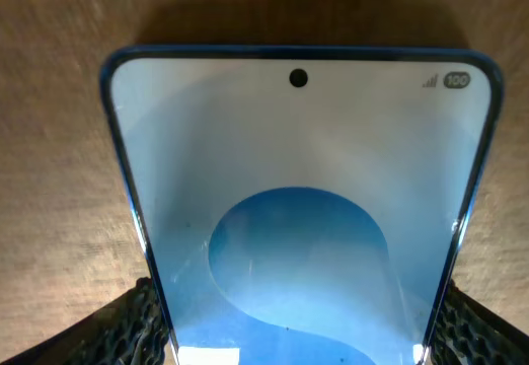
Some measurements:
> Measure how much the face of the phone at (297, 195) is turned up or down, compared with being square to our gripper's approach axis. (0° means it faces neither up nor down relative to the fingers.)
2 deg down
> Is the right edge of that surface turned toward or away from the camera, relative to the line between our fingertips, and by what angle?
0 deg
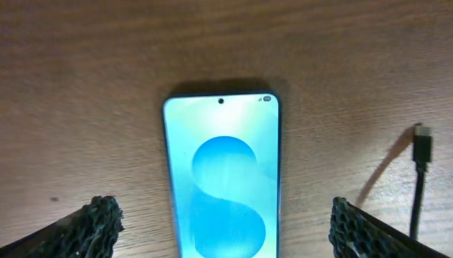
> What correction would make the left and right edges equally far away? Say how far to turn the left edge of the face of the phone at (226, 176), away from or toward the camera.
Turn it 1 deg away from the camera
